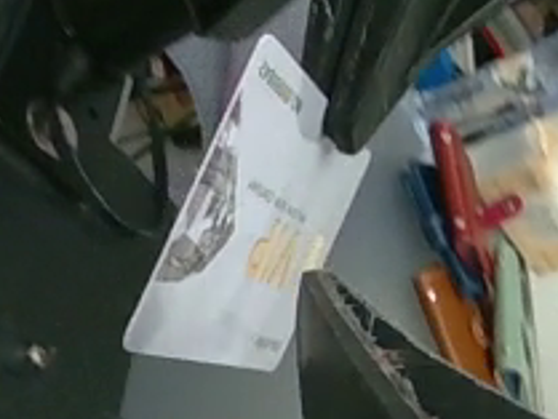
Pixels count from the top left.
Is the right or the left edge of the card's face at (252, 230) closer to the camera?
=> left
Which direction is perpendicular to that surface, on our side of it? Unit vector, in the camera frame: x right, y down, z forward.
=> (0.85, 0.34, -0.41)
